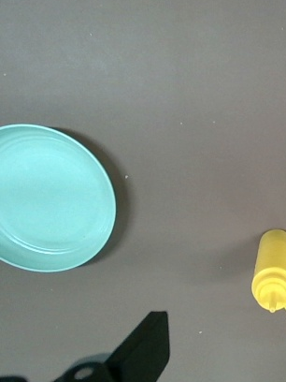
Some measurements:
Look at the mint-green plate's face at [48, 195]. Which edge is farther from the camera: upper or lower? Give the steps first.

Normal (right, down, forward): x=-0.36, y=0.26, z=-0.90
Result: Lower.

